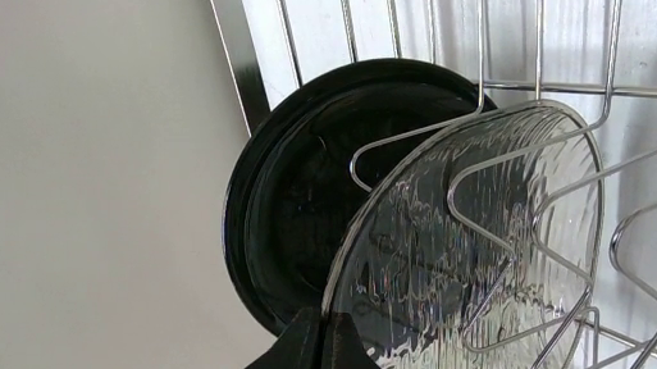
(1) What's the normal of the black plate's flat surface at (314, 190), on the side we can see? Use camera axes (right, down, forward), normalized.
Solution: x=0.17, y=0.26, z=-0.95
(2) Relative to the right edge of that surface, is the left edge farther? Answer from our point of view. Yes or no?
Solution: no
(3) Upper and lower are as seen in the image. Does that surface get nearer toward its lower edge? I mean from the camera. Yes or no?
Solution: no
